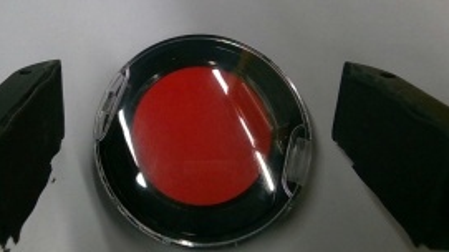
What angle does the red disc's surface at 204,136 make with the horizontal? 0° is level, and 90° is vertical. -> 1°
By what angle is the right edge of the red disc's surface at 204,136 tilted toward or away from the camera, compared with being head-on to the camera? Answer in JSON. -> {"direction": "away", "degrees": 1}
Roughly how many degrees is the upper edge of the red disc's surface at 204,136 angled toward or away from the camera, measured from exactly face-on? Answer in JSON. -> {"direction": "away", "degrees": 12}
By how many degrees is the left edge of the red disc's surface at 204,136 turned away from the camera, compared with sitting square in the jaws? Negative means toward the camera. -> 6
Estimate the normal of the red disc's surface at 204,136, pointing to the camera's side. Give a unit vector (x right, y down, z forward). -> (0.07, -0.24, -0.97)
